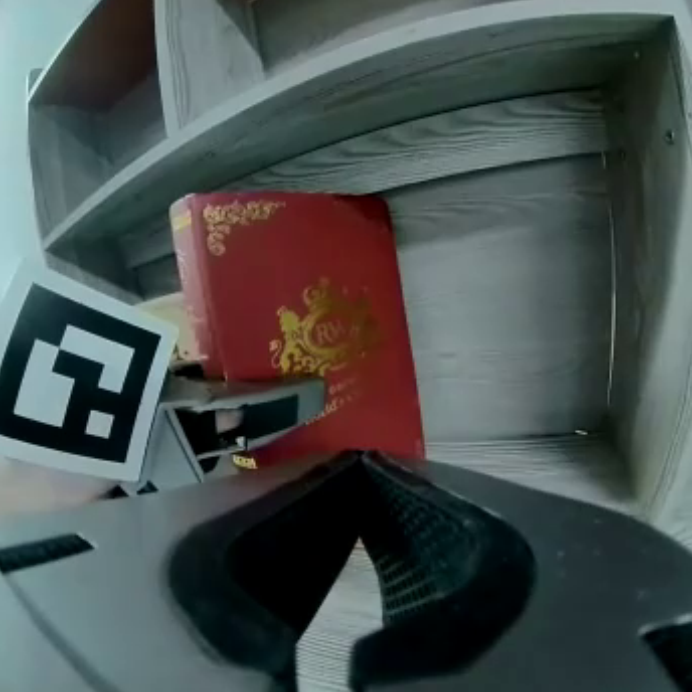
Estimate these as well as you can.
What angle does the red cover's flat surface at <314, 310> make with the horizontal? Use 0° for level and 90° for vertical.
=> 88 degrees
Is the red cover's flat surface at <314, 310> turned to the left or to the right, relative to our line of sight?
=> right
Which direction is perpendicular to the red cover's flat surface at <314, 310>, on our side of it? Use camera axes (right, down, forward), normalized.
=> (0.65, 0.07, -0.76)
